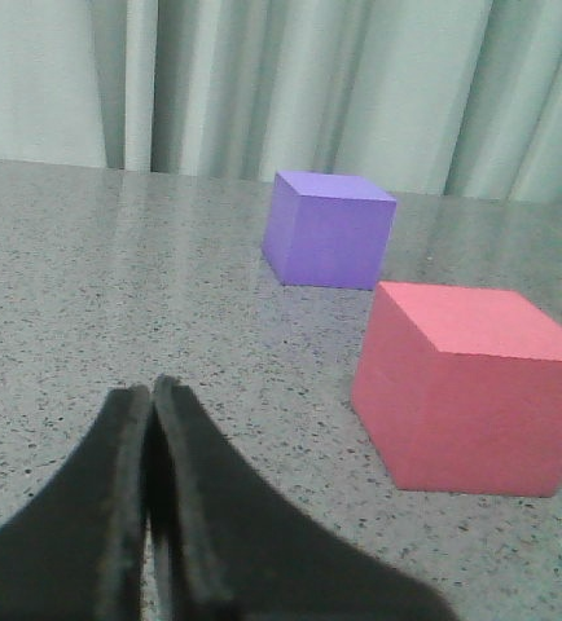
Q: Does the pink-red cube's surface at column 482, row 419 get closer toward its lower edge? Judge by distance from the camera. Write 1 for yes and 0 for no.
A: 0
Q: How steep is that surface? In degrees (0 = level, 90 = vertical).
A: 90 degrees
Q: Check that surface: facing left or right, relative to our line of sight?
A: Right
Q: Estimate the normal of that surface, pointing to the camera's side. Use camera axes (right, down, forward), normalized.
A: (0.18, 0.44, -0.88)
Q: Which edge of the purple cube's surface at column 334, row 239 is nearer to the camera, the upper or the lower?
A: Upper
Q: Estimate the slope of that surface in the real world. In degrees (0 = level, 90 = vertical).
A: 90 degrees
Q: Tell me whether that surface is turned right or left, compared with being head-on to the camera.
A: Right
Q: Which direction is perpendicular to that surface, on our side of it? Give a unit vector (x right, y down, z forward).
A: (0.22, 0.45, -0.86)
